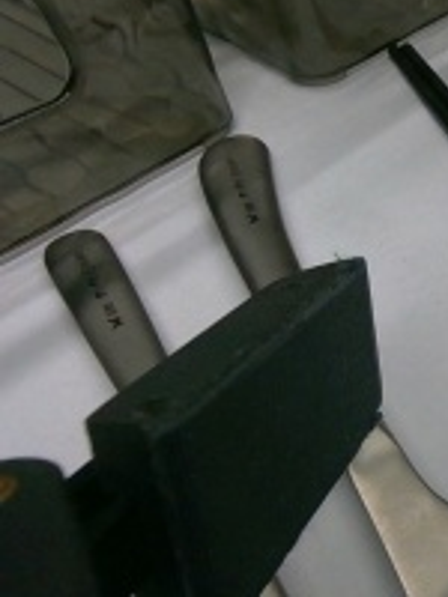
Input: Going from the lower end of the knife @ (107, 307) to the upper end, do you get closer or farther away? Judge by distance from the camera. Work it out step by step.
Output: Ends: upper (70, 233); lower (143, 378)
Axis, lower to upper (right, down, forward): x=-0.35, y=-0.64, z=0.69
Result: Farther away.
